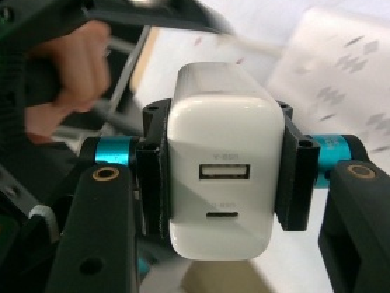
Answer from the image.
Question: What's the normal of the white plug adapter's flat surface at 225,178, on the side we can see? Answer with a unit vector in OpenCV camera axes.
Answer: [0.05, 0.39, -0.92]

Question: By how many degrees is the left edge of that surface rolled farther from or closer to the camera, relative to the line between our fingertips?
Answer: Closer to the camera by 1 deg

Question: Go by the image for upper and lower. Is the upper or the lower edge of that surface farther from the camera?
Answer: The lower edge

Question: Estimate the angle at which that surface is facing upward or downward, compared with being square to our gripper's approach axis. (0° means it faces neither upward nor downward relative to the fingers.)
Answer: Downward by 1 deg

